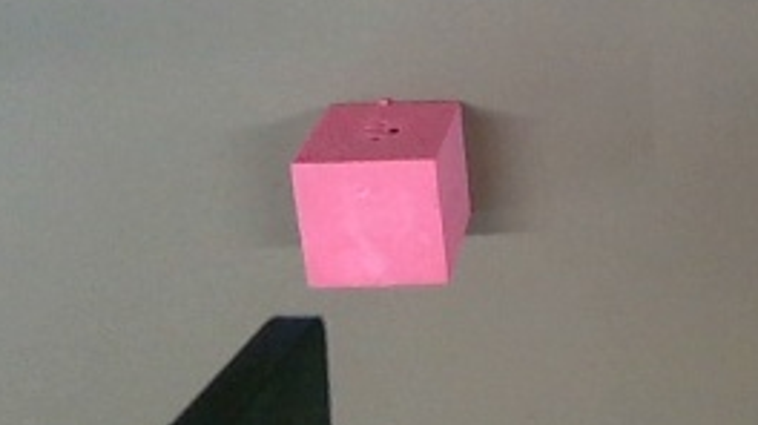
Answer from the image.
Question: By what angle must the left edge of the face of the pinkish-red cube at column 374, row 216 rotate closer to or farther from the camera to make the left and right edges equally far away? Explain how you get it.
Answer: Normal (right, down, forward): (-0.23, 0.48, -0.85)
Result: Turn it 16° closer to the camera.

